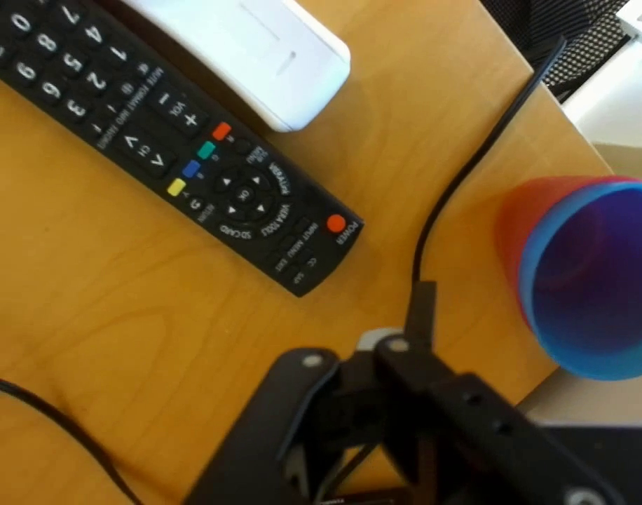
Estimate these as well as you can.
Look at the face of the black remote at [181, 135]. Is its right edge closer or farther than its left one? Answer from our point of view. Closer
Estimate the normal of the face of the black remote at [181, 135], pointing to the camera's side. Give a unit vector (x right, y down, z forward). (-0.08, 0.28, -0.96)
